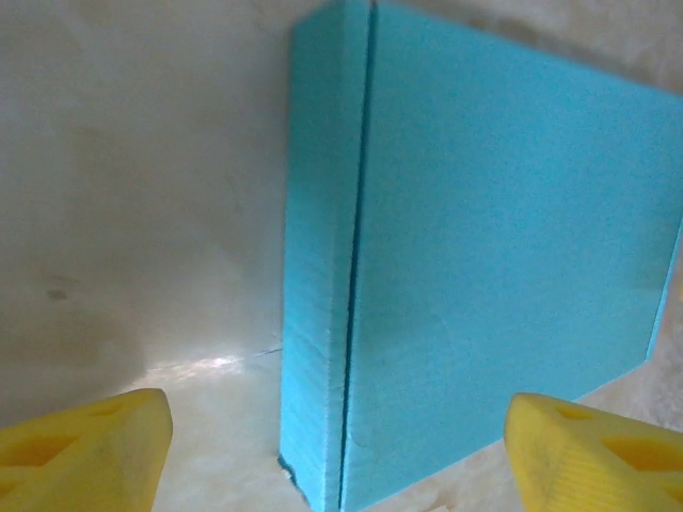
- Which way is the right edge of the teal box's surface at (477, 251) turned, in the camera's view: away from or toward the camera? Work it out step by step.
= Normal (right, down, forward): (0.57, 0.23, -0.79)
Result: away from the camera
